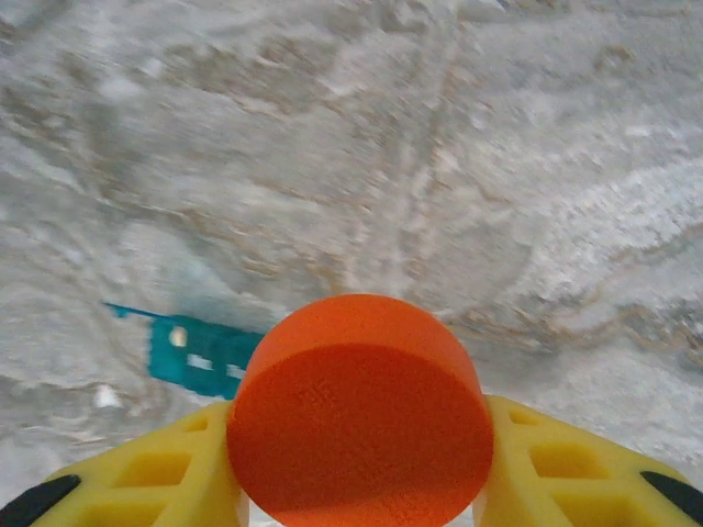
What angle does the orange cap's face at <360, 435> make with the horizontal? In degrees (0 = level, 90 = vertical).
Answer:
22 deg
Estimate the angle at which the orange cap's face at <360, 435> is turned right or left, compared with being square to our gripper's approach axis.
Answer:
3 deg left
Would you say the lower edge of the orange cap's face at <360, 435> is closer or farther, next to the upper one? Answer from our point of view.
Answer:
Farther
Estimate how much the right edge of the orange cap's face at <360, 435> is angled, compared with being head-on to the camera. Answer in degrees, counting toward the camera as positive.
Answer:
3
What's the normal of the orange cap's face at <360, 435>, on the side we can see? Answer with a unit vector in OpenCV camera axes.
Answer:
(-0.05, 0.34, -0.94)
